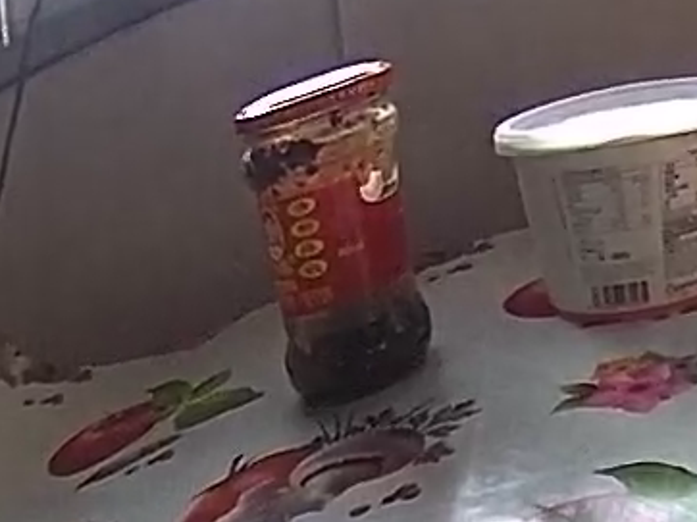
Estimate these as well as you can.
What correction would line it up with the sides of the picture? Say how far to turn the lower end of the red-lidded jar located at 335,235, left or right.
Turn it 8 degrees left

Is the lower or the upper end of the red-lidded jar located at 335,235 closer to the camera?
The upper end

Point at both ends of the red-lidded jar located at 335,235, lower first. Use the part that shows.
364,398 and 316,72

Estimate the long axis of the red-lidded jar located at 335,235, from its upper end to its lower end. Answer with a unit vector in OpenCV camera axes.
(0.23, 0.95, 0.22)

